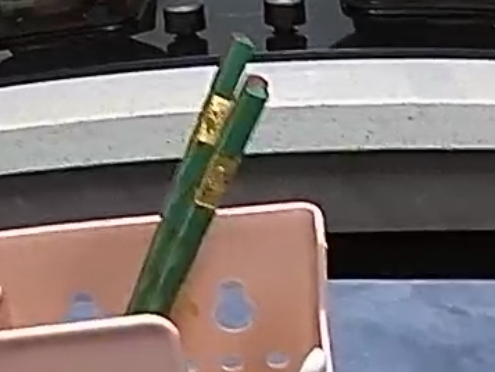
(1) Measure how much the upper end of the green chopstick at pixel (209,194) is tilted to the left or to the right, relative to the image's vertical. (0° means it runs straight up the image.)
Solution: Right by 24°.
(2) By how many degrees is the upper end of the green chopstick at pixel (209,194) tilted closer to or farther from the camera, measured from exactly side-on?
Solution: Closer by 27°.
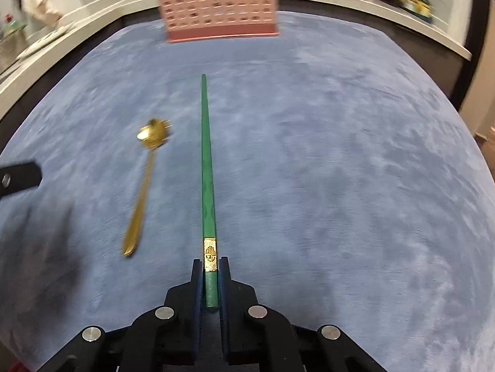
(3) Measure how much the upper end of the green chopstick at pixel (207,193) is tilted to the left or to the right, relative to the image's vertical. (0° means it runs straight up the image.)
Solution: Left by 2°.
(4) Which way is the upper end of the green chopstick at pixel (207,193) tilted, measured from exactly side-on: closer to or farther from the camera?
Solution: Farther.
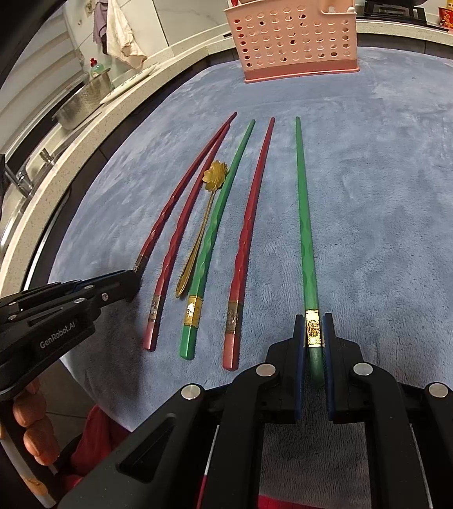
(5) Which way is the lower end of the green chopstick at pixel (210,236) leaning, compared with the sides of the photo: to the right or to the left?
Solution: Left.
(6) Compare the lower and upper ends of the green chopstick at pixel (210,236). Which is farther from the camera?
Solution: Upper.
